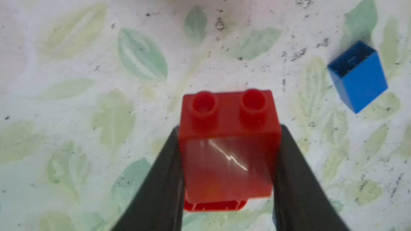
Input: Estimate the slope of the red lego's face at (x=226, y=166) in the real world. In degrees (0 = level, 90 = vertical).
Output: 16 deg
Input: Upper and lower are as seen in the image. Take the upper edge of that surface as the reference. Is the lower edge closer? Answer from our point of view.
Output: no
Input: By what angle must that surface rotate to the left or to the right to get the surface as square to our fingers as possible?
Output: turn it 3 deg to the left
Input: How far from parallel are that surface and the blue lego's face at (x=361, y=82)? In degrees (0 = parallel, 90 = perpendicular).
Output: 15 deg
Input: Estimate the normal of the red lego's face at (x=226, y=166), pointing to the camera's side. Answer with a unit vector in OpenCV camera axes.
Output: [-0.03, 0.72, -0.69]
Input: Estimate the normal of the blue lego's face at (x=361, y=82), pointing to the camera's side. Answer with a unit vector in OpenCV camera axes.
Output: [0.21, 0.63, -0.75]
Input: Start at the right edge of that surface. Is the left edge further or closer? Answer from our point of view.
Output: closer
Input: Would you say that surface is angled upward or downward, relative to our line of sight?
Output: downward
